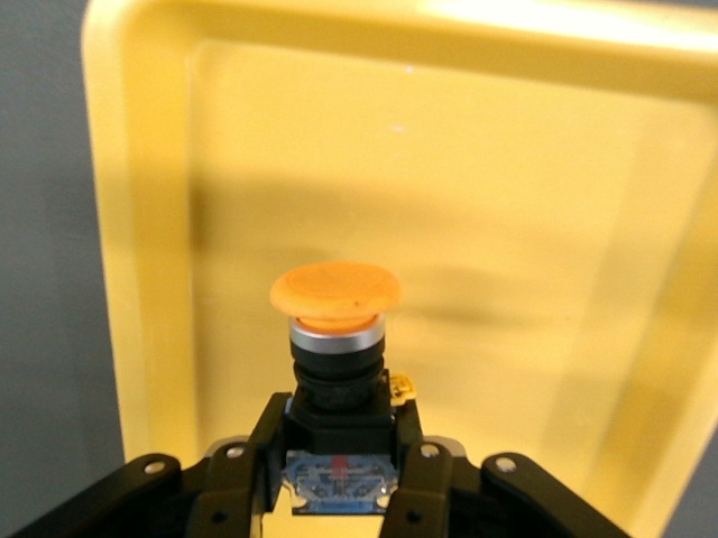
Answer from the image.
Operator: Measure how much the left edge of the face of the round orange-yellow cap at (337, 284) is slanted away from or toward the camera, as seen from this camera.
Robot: away from the camera by 3°
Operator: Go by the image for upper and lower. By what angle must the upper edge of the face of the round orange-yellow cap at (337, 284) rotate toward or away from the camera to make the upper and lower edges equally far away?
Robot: turn it toward the camera by 63°
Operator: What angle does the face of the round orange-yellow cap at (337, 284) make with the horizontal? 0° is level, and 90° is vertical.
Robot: 86°
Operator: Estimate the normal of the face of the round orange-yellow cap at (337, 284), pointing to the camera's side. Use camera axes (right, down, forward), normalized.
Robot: [0.00, -0.91, -0.42]
